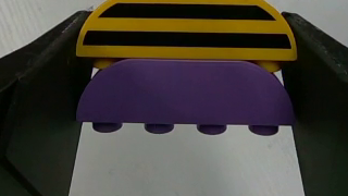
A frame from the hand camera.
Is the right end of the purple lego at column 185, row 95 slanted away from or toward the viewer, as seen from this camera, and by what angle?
2° toward the viewer
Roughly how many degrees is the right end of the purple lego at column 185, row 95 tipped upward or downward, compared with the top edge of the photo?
1° downward
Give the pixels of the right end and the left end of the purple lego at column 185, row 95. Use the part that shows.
column 293, row 97 and column 79, row 93
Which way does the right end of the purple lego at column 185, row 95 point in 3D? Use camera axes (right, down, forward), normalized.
x=1.00, y=0.02, z=-0.06
